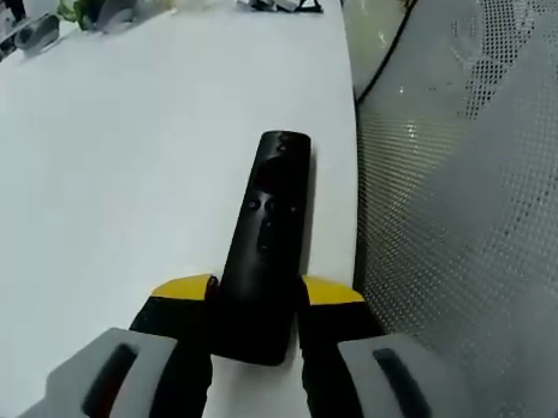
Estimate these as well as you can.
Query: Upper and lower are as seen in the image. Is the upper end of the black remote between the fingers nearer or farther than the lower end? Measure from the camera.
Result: farther
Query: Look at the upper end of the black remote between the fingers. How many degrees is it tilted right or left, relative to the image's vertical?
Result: 9° right
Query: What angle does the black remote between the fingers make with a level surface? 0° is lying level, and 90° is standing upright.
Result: 7°
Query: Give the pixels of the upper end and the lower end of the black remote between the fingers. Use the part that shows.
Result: (284, 131) and (248, 362)
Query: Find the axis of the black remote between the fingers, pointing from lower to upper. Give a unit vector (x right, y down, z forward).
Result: (0.12, -0.91, 0.39)
